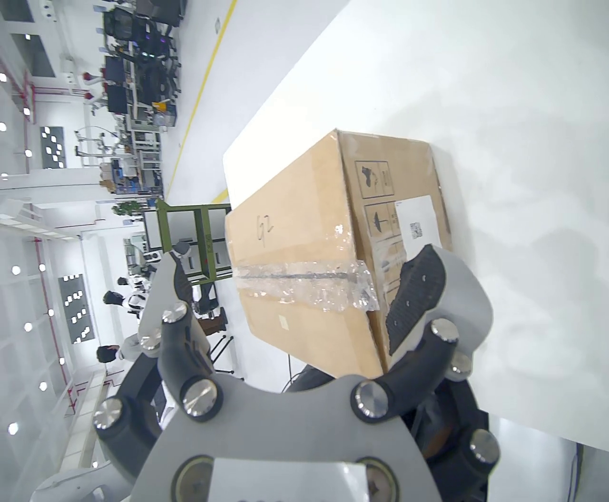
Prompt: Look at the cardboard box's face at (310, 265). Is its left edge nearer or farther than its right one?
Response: Farther

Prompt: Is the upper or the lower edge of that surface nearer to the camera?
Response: The upper edge

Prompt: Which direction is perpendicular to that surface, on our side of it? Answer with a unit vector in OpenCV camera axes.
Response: x=-0.77, y=0.22, z=-0.59

